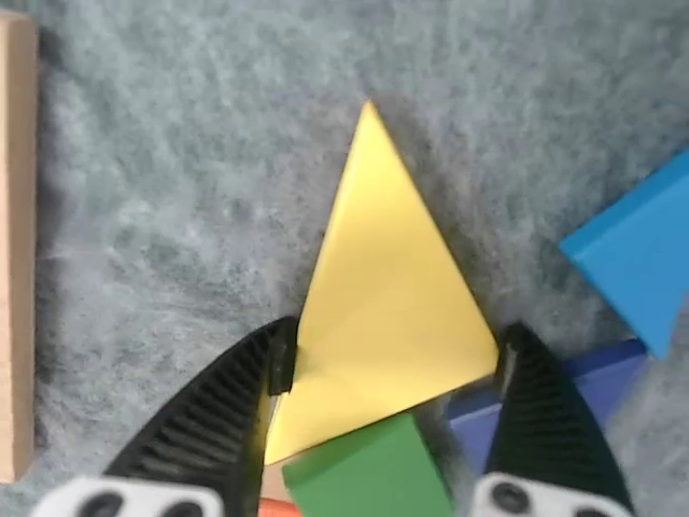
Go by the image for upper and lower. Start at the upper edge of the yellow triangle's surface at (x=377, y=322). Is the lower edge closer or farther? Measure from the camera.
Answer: Farther
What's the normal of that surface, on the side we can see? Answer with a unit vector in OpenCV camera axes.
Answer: x=-0.02, y=0.45, z=-0.89
